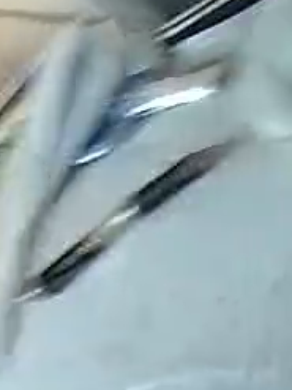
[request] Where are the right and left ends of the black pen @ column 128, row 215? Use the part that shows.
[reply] column 233, row 136 and column 27, row 299
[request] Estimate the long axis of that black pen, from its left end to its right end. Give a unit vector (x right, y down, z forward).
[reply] [0.64, -0.46, -0.61]
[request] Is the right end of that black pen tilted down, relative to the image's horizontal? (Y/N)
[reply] N
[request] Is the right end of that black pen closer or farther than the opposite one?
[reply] closer
